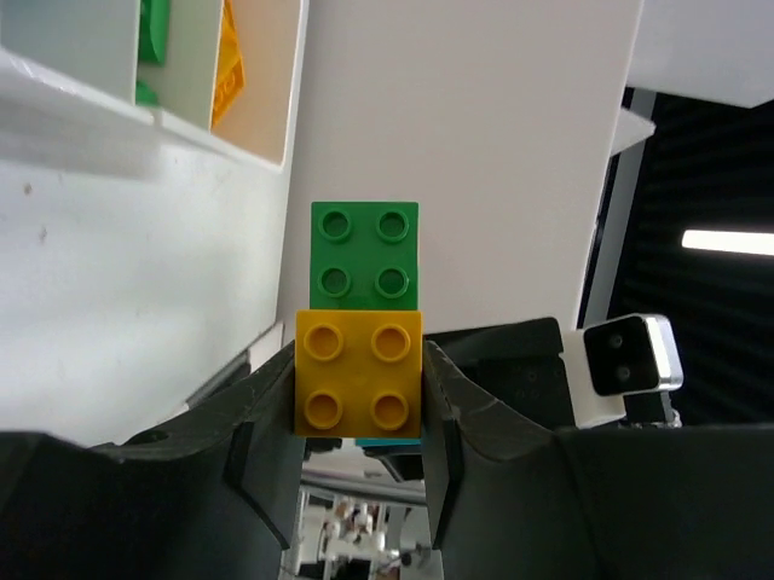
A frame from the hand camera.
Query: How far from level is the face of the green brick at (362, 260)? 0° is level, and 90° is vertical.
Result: 90 deg
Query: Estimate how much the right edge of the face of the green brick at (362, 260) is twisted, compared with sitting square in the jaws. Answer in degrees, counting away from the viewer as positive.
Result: 1
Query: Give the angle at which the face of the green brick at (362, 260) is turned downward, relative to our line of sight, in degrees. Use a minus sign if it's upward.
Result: -10
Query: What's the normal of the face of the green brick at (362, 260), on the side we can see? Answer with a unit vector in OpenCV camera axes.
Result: (0.01, -0.11, -0.99)
